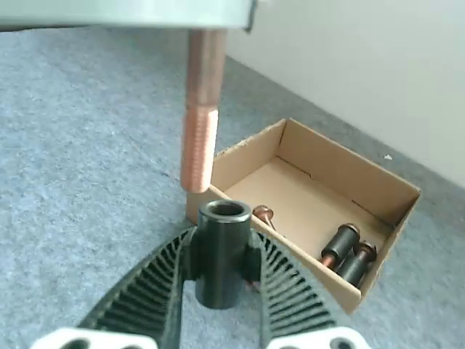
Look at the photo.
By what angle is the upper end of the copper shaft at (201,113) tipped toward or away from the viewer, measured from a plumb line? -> 13° away
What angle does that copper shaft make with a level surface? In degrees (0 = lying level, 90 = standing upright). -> 77°
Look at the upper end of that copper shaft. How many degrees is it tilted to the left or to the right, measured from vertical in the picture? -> 6° right
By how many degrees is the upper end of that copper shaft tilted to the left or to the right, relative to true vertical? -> 1° left
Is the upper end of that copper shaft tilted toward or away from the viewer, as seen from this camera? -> Toward
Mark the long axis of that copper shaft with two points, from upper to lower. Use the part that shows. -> (210,27) and (193,192)
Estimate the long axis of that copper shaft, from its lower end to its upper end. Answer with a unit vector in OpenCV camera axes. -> x=0.14, y=-0.89, z=-0.43
